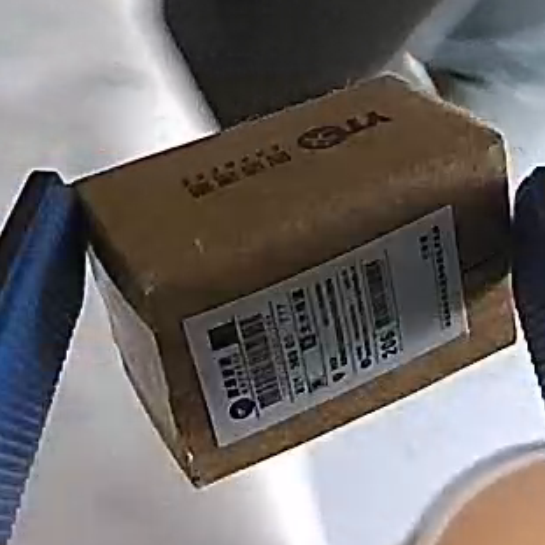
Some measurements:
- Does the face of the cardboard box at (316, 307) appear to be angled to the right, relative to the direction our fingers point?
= yes
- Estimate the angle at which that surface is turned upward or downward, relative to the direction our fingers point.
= up by 2°
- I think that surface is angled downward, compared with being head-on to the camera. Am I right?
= yes
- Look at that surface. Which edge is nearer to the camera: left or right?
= left
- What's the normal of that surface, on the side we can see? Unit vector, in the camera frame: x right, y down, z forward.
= x=0.39, y=0.49, z=-0.78
